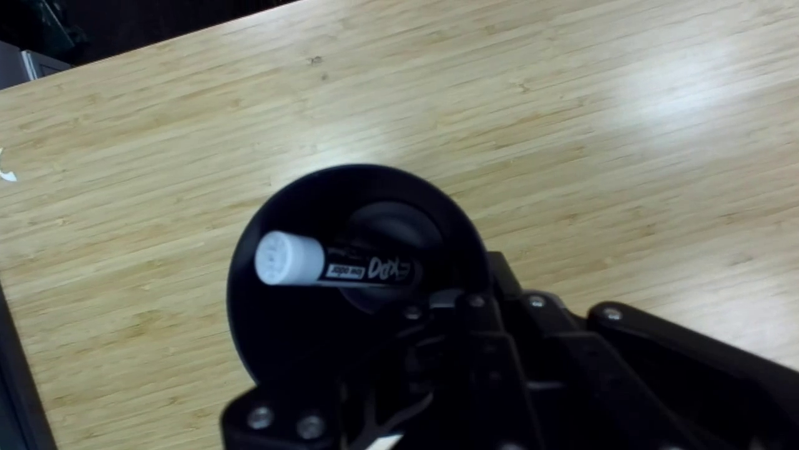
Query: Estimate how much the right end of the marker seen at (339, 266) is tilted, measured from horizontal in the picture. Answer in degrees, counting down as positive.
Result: 5
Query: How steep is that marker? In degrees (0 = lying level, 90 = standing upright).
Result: 57 degrees
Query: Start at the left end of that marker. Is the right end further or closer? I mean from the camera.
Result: further
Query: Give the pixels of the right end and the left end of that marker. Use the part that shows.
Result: (421, 272) and (254, 259)
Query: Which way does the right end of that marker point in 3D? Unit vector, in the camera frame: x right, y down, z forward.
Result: x=0.51, y=0.13, z=0.85
